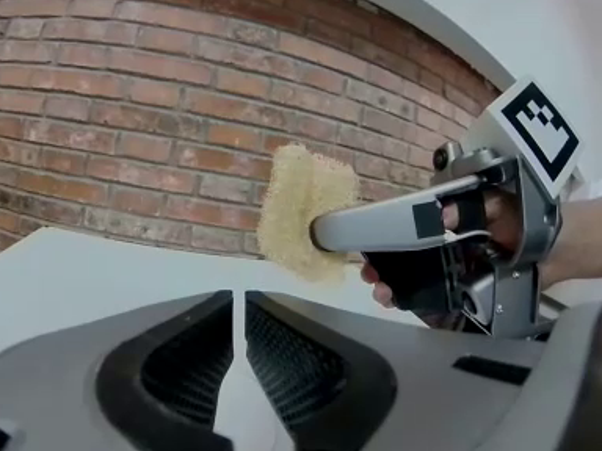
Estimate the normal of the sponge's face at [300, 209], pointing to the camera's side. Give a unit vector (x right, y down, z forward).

x=0.35, y=0.01, z=-0.94

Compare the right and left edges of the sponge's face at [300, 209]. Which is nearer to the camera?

Left

